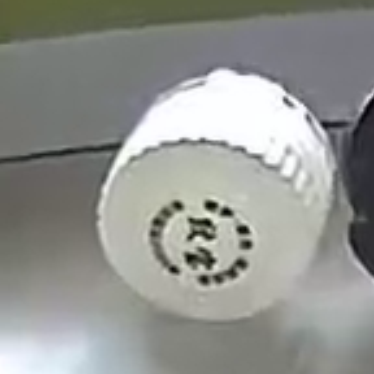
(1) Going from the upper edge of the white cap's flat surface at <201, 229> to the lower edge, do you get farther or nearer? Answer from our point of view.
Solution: Farther
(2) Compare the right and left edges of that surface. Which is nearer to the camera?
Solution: Right
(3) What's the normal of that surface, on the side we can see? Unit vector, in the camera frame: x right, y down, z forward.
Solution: (-0.22, 0.45, -0.87)
